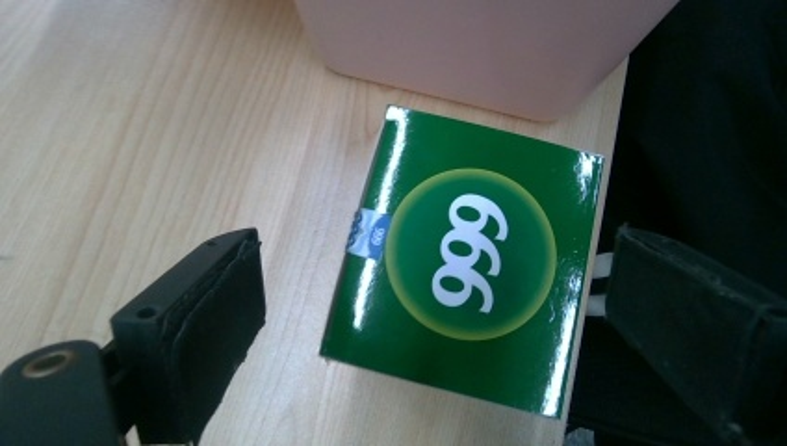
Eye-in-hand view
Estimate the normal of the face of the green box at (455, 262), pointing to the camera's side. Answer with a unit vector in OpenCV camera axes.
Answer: (0.01, -0.20, -0.98)
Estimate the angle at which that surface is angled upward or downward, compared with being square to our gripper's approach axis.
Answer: up by 29 degrees
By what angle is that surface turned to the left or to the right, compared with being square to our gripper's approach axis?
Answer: right by 1 degree
